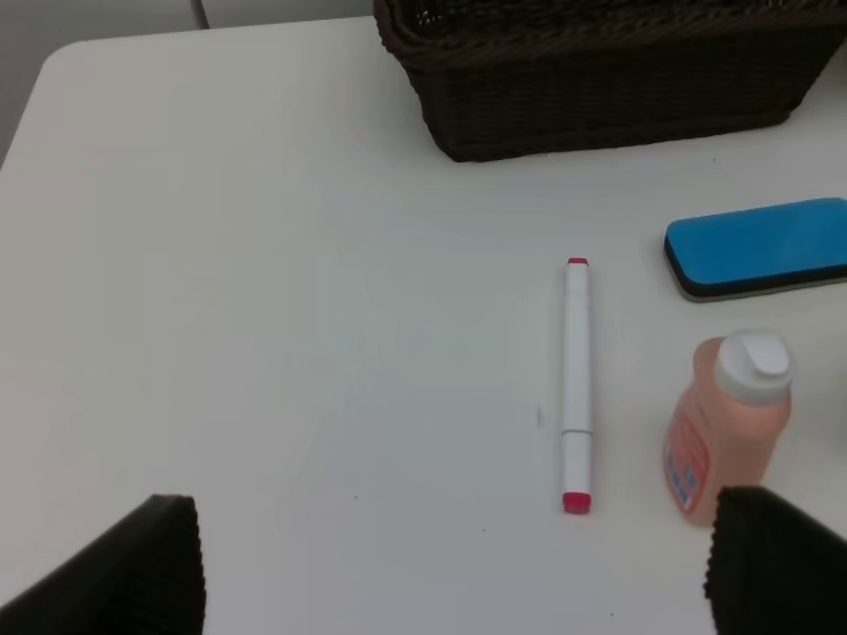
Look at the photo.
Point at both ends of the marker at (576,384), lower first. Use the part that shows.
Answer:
(575,513) and (578,258)
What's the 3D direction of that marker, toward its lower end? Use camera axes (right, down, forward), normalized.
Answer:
(-0.13, 0.77, -0.63)
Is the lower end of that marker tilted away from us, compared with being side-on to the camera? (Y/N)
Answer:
N
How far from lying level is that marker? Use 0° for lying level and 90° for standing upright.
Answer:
1 degree
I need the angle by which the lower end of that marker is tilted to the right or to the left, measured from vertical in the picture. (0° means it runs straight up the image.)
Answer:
to the left by 1 degree
